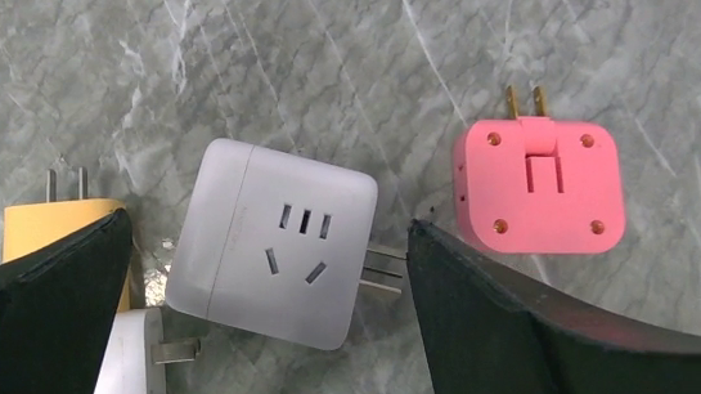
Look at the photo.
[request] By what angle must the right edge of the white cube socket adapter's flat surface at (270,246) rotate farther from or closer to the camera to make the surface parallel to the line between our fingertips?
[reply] turn it closer to the camera by 7°
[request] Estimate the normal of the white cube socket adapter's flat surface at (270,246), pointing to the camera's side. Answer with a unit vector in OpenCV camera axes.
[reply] x=0.24, y=-0.13, z=-0.96
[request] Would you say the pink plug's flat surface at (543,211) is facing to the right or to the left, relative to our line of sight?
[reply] to the right
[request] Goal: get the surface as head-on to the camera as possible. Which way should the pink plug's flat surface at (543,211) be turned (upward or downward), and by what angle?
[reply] turn it downward by 9°
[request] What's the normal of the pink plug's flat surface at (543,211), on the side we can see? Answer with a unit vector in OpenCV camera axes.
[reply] x=0.16, y=-0.16, z=-0.97
